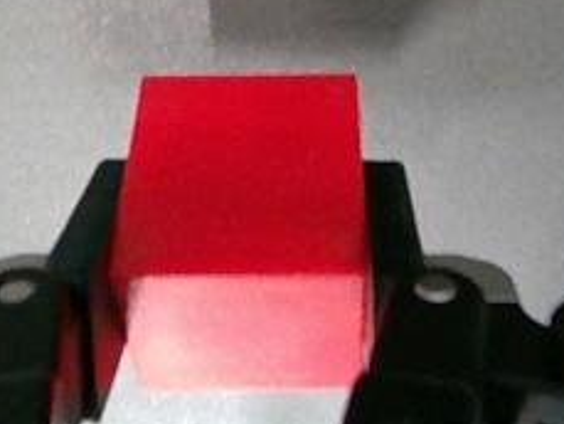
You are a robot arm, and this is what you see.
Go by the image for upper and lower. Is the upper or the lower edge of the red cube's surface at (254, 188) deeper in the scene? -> The upper edge.
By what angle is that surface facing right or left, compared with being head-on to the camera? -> 2° left.
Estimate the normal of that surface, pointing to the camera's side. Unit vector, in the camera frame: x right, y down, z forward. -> x=-0.02, y=-0.51, z=-0.86
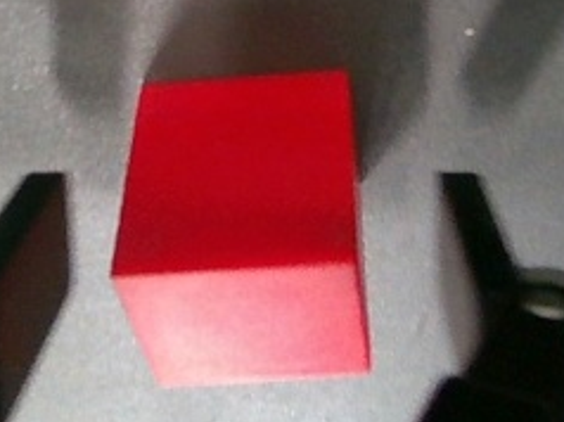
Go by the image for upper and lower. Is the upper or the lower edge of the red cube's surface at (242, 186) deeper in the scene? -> The upper edge.
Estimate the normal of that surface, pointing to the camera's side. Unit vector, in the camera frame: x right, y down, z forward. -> x=-0.12, y=-0.56, z=-0.82
